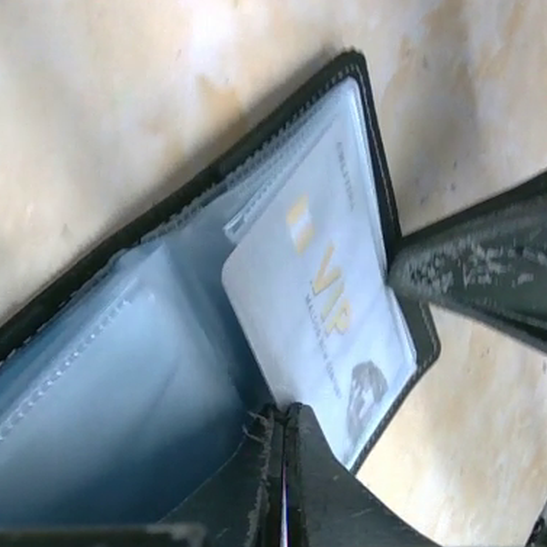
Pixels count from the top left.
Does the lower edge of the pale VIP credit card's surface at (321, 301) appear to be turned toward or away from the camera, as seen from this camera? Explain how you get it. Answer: Normal (right, down, forward): x=0.74, y=0.08, z=-0.66
Result: away
